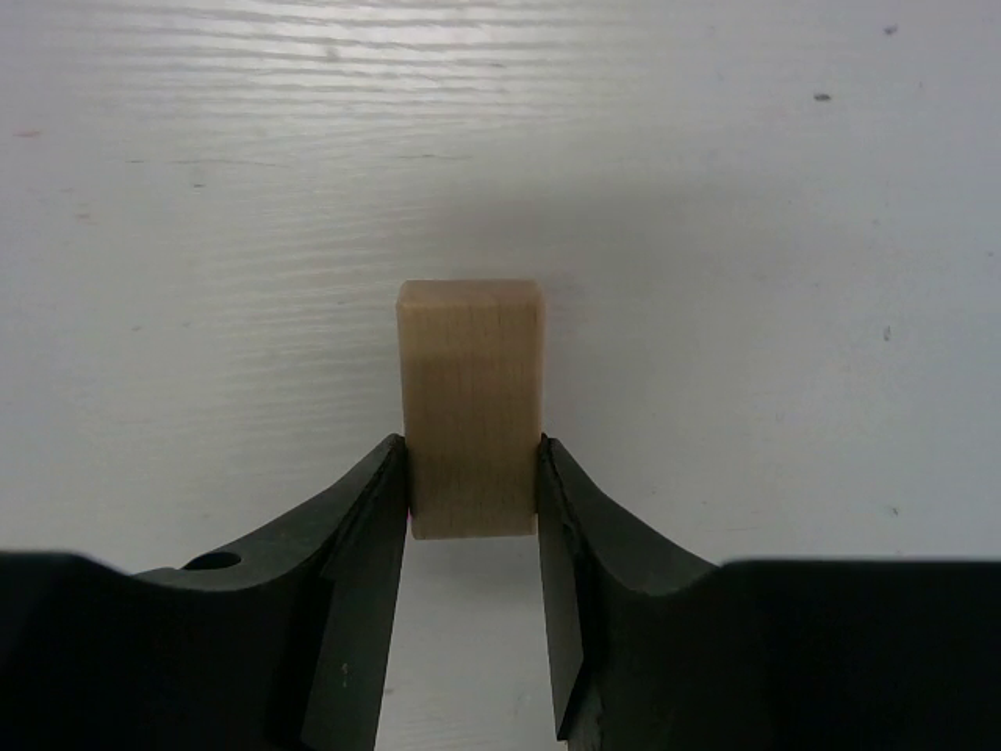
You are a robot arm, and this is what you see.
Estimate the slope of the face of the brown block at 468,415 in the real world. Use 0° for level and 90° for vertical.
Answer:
4 degrees
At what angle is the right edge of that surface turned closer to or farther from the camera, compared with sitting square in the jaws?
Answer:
farther by 5 degrees
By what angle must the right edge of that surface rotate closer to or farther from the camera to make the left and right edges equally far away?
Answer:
turn it closer to the camera by 2 degrees
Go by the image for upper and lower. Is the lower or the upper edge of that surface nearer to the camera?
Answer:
upper
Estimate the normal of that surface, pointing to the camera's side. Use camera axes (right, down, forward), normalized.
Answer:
[0.08, 0.29, -0.95]
